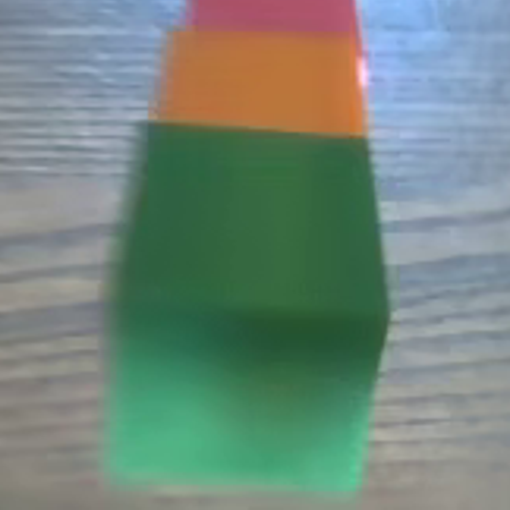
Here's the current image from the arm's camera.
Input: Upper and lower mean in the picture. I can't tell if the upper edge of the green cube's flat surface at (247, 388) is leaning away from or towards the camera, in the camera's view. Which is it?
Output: towards
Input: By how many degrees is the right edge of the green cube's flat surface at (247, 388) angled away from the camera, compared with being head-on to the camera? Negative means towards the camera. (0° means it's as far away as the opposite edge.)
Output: -5
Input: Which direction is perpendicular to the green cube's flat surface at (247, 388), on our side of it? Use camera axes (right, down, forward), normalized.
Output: (-0.06, 0.55, -0.84)
